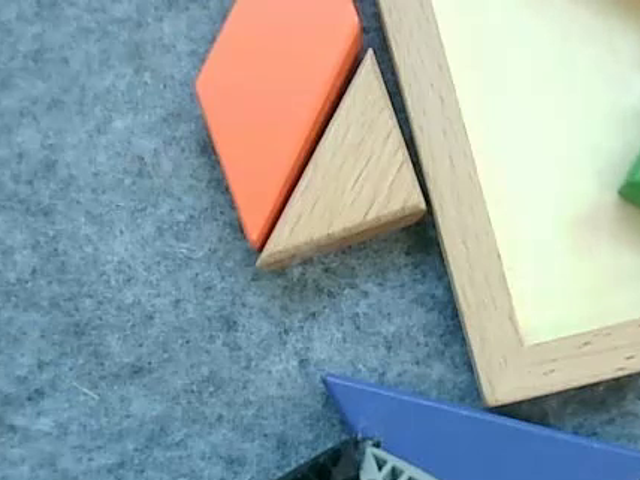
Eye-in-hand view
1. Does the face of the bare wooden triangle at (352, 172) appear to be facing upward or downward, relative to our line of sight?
up
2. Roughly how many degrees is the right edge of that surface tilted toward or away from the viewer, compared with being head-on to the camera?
toward by 8°
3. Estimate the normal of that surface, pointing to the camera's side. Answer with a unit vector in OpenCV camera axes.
[-0.17, -0.30, -0.94]
